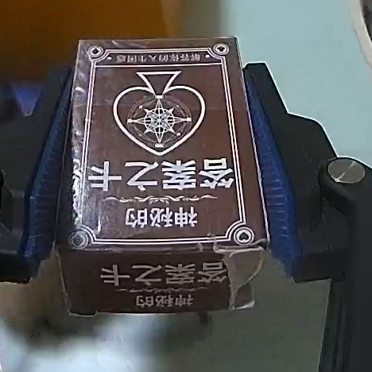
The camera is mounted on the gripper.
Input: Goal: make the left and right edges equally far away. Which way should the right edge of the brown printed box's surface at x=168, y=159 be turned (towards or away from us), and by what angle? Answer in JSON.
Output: {"turn": "none", "degrees": 0}
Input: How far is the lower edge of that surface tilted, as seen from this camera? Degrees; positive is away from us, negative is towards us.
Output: -30
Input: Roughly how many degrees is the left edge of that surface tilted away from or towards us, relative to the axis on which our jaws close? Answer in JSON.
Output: {"direction": "away", "degrees": 1}
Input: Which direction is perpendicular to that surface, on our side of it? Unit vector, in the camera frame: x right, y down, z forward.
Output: [0.03, -0.45, -0.89]
